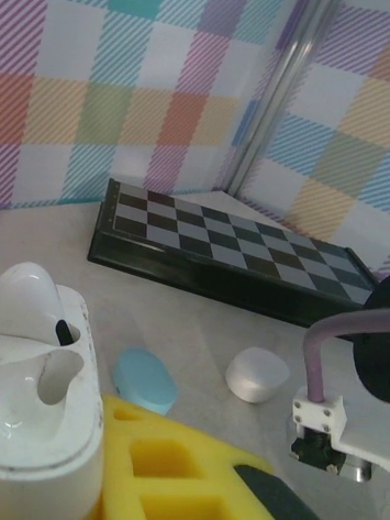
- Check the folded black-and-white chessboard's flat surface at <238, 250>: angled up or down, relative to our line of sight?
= Up
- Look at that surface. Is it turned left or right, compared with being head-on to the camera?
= Right
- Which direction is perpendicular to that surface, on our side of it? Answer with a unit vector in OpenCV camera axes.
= x=0.38, y=-0.82, z=-0.43
